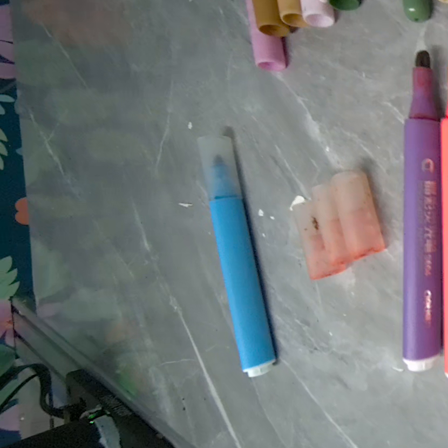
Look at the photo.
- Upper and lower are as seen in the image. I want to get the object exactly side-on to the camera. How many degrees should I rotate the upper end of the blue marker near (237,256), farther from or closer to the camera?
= turn it 6 deg closer to the camera
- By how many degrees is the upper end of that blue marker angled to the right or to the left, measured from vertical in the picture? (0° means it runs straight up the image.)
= 11 deg left
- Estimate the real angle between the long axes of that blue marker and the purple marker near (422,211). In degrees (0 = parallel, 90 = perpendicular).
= 16 deg
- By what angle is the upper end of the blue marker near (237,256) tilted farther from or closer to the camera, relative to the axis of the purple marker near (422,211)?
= 15 deg farther
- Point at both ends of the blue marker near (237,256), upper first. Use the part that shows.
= (213,135) and (261,374)
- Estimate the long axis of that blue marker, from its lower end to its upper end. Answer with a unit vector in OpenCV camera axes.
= (-0.16, -0.97, 0.16)
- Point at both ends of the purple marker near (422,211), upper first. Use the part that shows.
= (422,50) and (424,370)
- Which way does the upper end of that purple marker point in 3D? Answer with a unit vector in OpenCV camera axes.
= (-0.05, -0.99, -0.10)
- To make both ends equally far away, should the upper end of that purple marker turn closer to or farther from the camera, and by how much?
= turn it 5 deg farther from the camera
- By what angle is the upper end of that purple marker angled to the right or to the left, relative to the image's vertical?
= 0 deg
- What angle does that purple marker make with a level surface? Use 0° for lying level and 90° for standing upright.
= 0 deg
